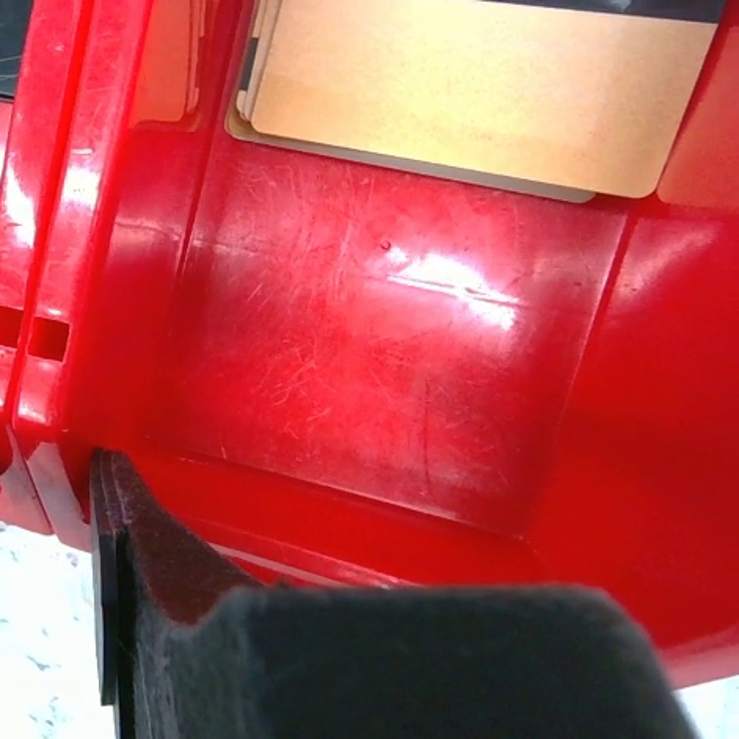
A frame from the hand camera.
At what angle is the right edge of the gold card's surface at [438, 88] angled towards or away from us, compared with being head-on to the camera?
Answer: Away by 12 degrees
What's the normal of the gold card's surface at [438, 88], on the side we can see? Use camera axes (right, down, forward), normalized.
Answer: (0.14, 0.08, -0.99)
